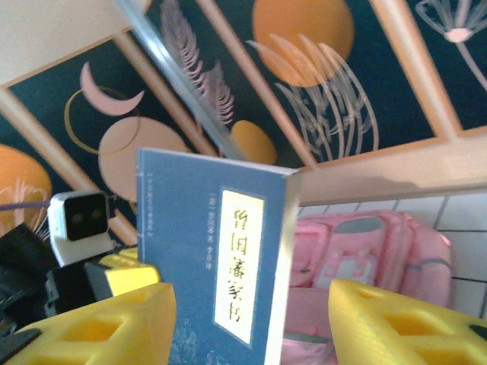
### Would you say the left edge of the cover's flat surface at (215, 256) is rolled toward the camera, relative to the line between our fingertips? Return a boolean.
False

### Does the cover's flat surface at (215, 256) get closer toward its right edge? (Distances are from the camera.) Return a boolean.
True

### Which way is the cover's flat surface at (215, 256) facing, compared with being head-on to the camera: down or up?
Down.

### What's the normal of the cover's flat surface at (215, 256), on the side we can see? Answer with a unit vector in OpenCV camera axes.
(-0.60, 0.12, -0.79)

